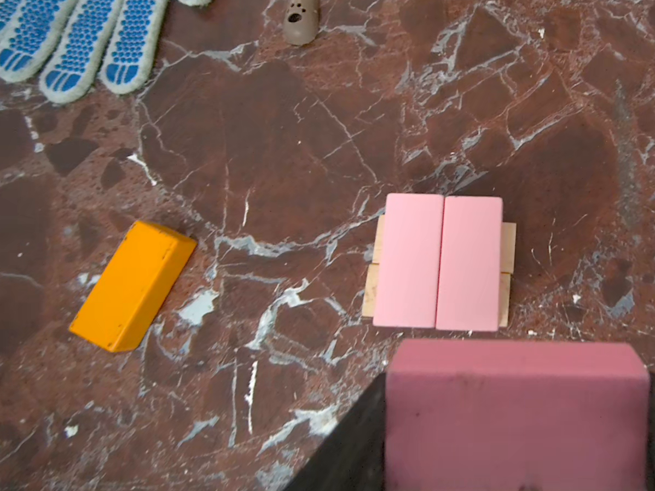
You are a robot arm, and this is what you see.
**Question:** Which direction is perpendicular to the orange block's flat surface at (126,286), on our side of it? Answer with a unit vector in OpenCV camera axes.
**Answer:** (-0.44, -0.11, -0.89)

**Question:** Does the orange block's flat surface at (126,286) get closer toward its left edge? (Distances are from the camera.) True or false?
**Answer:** False.

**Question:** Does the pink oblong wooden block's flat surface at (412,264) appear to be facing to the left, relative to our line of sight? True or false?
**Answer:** True.

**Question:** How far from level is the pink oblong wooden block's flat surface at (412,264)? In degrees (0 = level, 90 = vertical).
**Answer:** 1 degree.

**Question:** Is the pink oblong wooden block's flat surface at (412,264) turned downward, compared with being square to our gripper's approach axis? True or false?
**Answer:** False.

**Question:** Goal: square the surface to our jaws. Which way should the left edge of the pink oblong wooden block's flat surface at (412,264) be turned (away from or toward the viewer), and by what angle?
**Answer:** 0 degrees.

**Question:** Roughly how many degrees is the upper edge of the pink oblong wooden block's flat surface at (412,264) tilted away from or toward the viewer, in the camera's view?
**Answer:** Away by 3 degrees.

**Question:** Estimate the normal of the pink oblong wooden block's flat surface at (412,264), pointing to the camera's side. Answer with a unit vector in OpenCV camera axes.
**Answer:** (-0.43, -0.11, -0.89)

